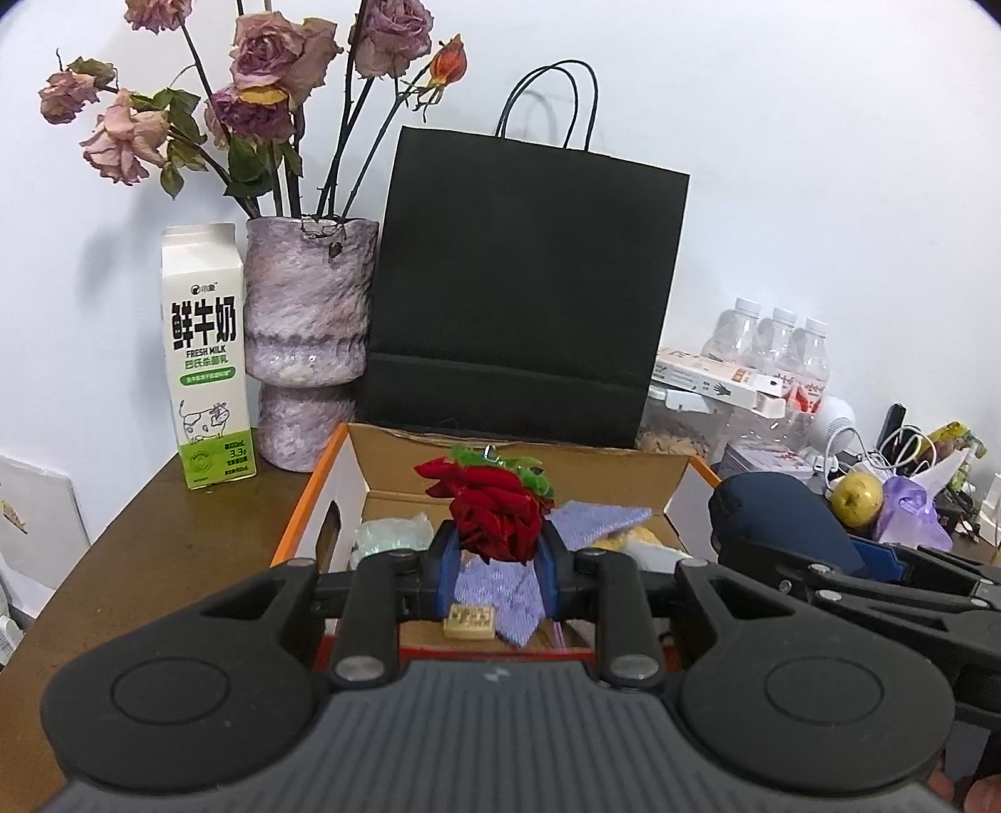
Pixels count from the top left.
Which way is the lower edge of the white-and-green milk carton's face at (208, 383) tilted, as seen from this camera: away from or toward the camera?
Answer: Away from the camera.
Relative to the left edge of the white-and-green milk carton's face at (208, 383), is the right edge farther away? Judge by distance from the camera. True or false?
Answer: True.
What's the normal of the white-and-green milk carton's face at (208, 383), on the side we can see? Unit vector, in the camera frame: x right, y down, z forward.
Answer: x=0.66, y=0.34, z=-0.67
